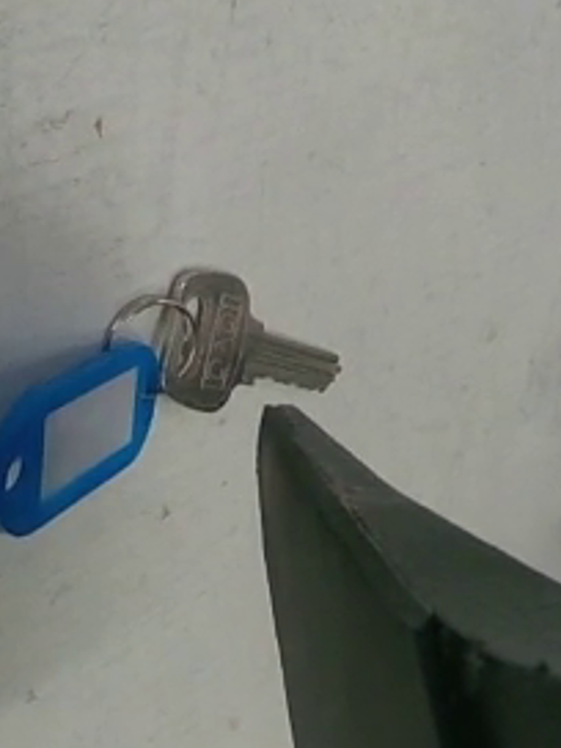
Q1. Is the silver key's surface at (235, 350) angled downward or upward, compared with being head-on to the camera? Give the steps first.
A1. Normal (right, down, forward): (0.75, 0.26, -0.61)
Result: Downward

